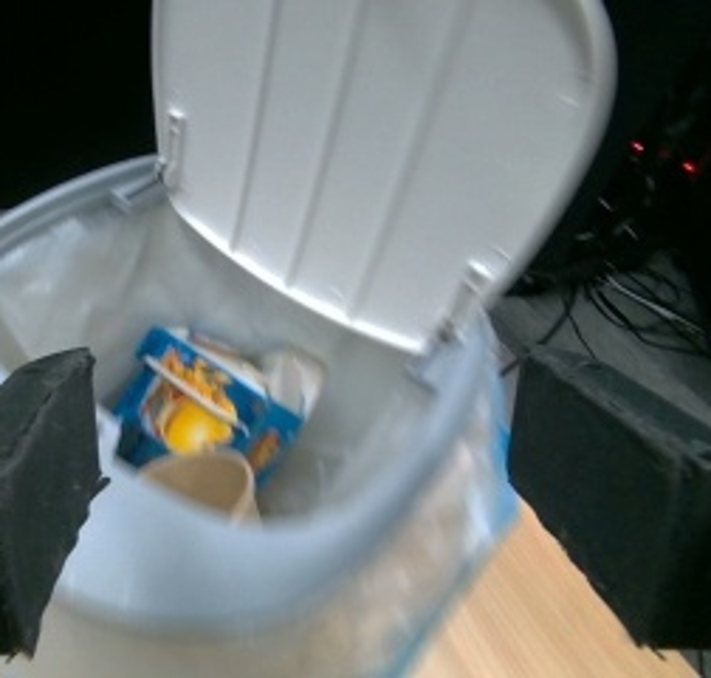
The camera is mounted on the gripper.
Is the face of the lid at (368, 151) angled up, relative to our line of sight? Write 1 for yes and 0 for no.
0
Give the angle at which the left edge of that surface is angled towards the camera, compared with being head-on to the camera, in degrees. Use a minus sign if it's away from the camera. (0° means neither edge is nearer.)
-29
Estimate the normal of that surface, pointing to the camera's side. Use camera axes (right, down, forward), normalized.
x=-0.50, y=0.48, z=-0.72
